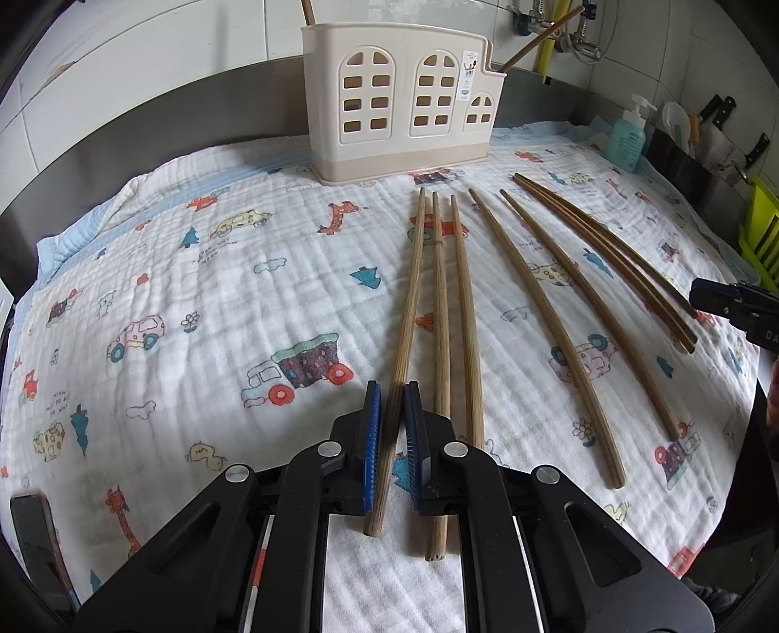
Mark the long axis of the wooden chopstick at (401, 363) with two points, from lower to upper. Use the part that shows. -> (373, 536) and (425, 188)
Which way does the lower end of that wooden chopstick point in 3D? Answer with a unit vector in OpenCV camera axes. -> x=-0.15, y=0.79, z=-0.59
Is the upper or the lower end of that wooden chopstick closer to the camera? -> lower
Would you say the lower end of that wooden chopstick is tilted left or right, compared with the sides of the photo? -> left
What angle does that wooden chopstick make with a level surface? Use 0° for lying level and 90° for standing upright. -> 0°
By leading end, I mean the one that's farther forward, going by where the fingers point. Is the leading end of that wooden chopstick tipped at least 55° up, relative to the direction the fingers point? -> no
